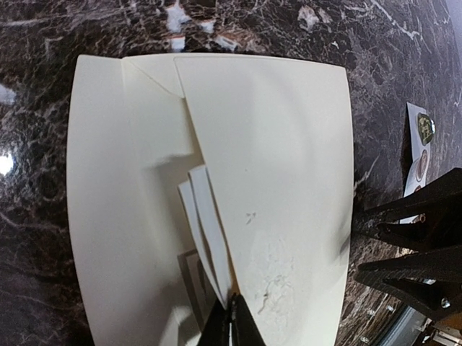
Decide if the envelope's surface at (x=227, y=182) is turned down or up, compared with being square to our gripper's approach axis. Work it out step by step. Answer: Normal (right, down, forward): [0.50, 0.11, -0.86]
Fingers: [-0.02, -0.40, 0.92]
Result: Up.
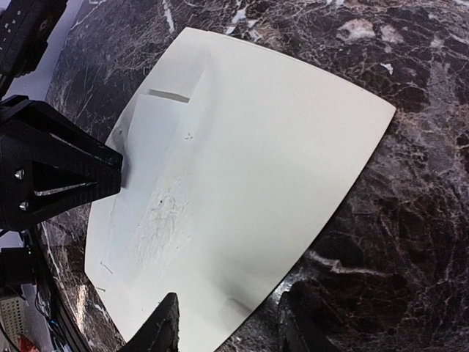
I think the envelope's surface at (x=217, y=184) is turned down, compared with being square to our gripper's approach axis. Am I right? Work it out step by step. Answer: Normal (right, down, forward): [-0.54, -0.09, -0.84]
Fingers: [-0.02, -0.43, 0.90]
Result: No.
